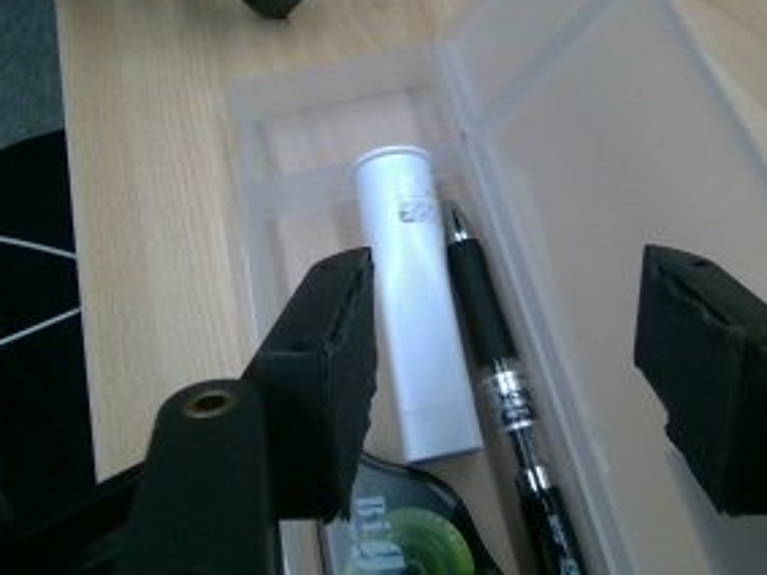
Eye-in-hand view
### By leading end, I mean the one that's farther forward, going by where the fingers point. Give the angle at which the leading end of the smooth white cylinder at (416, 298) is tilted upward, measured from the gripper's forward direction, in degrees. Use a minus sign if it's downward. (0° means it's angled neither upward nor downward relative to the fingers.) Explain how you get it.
Ends: upper (388, 146); lower (445, 455)
Axis, lower to upper (right, down, forward): [-0.16, -0.93, 0.32]
Fingers: [0.11, -0.36, 0.93]
Result: 51

